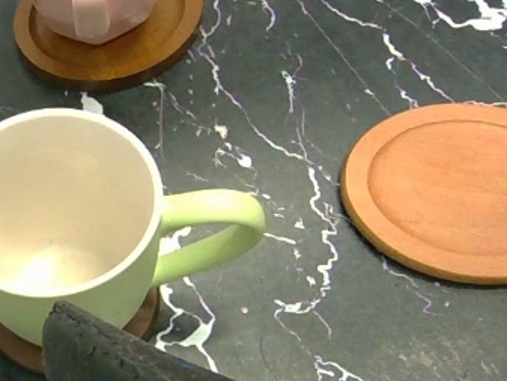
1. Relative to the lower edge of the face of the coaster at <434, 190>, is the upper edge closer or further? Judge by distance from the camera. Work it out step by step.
Normal (right, down, forward): [0.14, -0.50, -0.85]
Result: further
